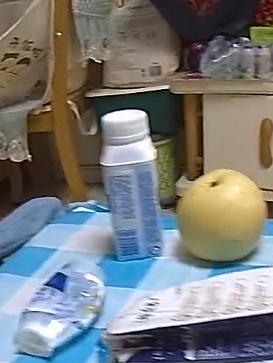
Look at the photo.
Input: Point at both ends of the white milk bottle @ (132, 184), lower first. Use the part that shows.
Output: (141, 259) and (124, 109)
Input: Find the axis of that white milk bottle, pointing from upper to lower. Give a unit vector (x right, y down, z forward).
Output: x=0.11, y=0.95, z=0.29
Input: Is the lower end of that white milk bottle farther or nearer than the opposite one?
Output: farther
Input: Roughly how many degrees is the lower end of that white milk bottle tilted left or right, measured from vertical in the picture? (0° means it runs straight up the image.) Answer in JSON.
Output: {"direction": "right", "degrees": 6}
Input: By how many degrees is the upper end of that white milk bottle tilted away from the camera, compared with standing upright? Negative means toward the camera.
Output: 4
